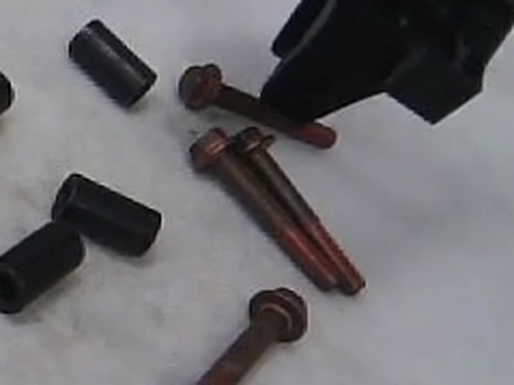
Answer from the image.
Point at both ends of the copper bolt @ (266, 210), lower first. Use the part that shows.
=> (336, 286) and (199, 138)
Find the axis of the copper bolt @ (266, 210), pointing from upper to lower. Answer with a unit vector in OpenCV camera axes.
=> (0.66, 0.75, -0.08)
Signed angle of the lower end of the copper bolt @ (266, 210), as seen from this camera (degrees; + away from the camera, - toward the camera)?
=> -4
